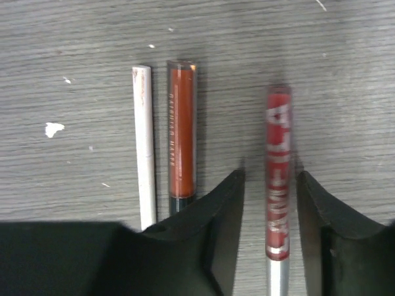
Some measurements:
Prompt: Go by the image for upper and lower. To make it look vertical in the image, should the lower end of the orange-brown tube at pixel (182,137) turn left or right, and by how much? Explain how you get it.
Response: Ends: lower (183,213); upper (182,60)
Result: turn it 1° left

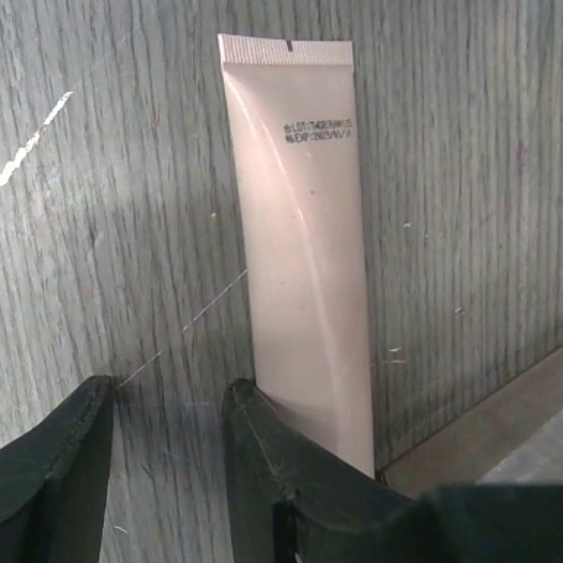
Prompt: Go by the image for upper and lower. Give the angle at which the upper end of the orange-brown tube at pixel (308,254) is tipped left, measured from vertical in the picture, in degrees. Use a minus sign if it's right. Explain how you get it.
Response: Ends: upper (282,22); lower (332,477)
Result: 6

